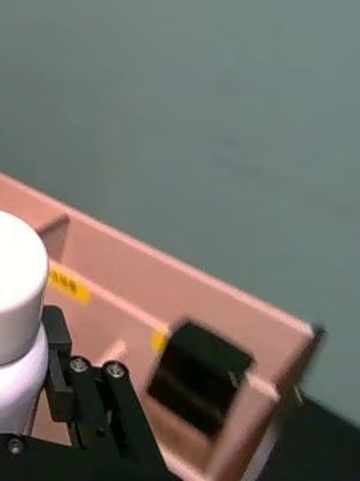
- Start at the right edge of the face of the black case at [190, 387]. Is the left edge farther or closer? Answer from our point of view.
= Farther
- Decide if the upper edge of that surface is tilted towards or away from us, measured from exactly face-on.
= Towards
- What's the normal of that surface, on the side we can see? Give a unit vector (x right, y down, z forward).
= [-0.38, 0.34, -0.86]
